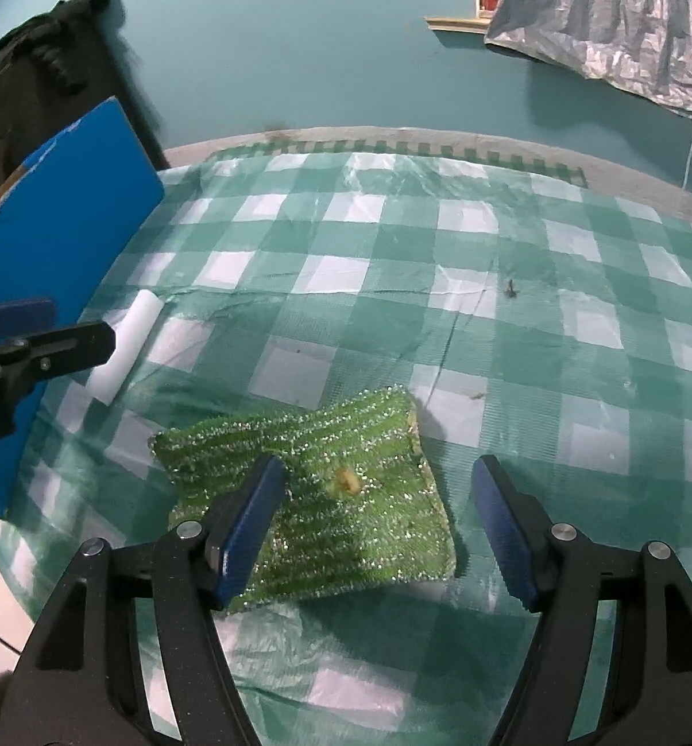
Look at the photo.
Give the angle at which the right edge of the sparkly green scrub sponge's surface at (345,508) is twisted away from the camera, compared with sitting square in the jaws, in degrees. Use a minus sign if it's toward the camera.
-6
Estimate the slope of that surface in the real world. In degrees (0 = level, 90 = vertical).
3°
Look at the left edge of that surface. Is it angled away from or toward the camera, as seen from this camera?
away from the camera
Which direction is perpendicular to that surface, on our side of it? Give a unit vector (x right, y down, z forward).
[-0.17, -0.40, -0.90]
